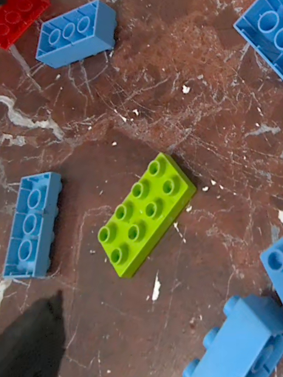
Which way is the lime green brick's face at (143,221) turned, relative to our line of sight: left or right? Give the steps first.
Normal (right, down, forward): (-0.63, -0.18, -0.75)
Result: Left

